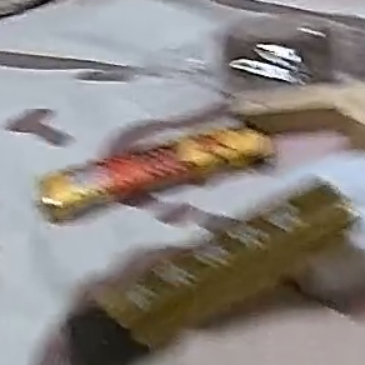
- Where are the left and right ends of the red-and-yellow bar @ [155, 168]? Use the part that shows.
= [39, 206] and [272, 137]
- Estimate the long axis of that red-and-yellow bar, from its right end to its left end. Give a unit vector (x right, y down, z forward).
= (-0.92, 0.27, -0.27)
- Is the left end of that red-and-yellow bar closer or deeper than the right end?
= Closer
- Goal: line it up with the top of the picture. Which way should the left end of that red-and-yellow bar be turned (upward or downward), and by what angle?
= Turn it up by 17°
